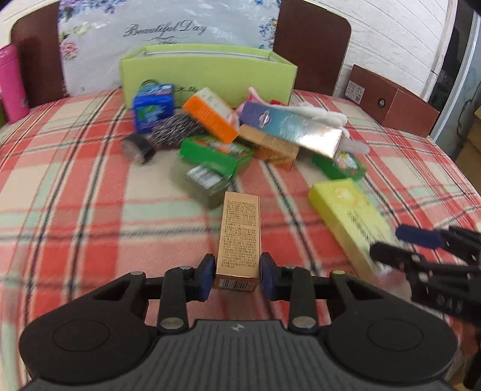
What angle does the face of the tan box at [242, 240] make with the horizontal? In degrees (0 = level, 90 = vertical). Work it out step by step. Normal (right, down, forward): x=0.11, y=-0.70, z=-0.70
Up: x=0.16, y=-0.68, z=-0.72
Result: 3°.
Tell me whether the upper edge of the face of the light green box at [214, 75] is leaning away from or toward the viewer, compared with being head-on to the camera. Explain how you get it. Normal (right, down, forward): x=0.15, y=0.74, z=-0.65
Result: Toward the viewer.
